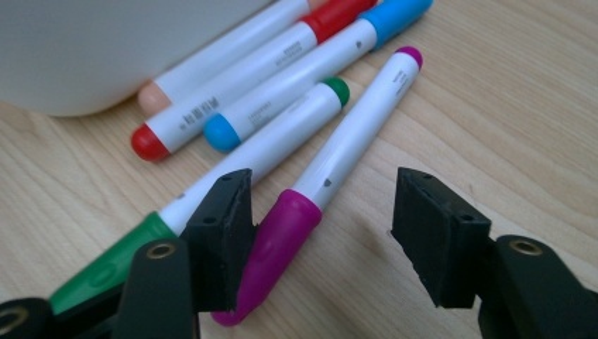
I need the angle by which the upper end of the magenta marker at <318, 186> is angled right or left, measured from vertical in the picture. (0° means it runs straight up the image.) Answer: 35° right
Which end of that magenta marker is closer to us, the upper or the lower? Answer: the lower end
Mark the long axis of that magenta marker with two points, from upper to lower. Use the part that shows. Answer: <415, 48> and <221, 324>
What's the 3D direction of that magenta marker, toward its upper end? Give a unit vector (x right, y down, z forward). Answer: (0.56, -0.75, 0.34)
